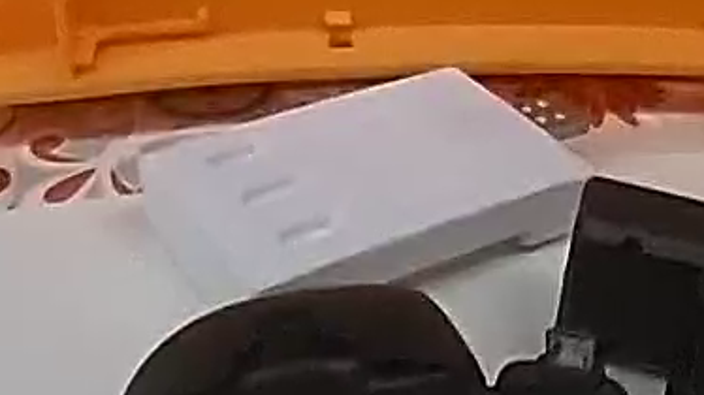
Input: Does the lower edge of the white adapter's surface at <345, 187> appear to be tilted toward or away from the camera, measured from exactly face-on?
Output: Toward the camera
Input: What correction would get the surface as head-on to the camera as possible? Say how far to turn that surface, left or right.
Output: Turn it left by 3°
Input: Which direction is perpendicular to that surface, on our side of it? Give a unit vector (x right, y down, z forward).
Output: (0.03, -0.81, -0.58)
